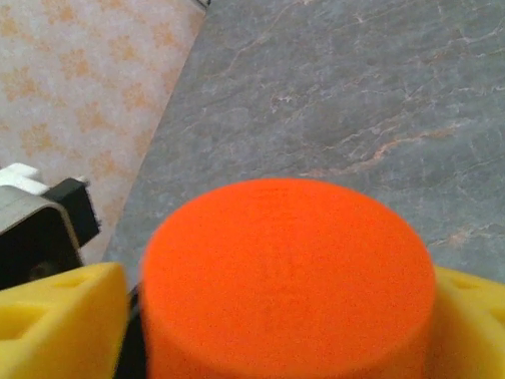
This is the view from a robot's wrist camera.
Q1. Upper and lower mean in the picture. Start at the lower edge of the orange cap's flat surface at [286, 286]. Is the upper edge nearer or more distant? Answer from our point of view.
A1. more distant

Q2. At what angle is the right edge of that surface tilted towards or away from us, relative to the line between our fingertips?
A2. away by 1°

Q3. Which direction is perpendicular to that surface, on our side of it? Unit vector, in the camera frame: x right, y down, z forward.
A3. x=-0.01, y=-0.79, z=-0.61

